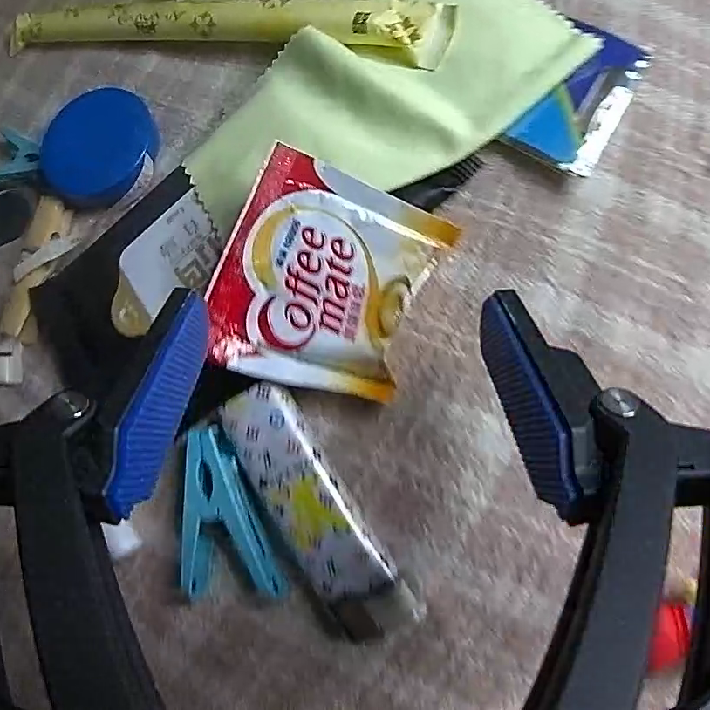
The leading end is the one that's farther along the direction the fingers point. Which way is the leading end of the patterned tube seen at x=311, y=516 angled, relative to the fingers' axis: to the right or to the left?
left

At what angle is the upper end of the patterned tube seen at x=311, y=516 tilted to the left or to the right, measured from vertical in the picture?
left by 30 deg

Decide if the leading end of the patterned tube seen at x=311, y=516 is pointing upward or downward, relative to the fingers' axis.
up

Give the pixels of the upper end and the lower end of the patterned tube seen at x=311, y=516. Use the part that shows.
x=244, y=388 and x=386, y=637

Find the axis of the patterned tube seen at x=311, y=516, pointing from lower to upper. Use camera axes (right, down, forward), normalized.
[-0.48, -0.84, 0.24]

